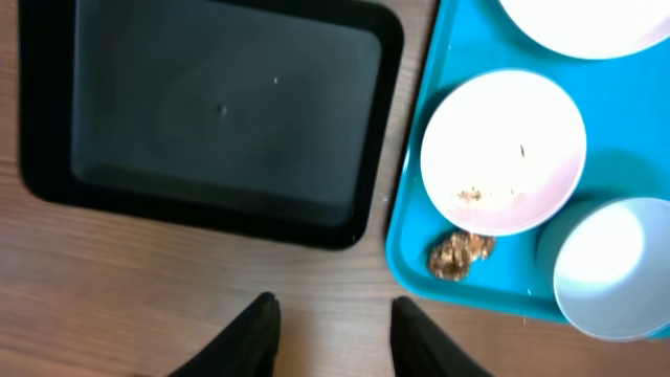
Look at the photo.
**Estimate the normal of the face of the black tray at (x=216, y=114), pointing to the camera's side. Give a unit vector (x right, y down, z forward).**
[0.00, 0.20, -0.98]

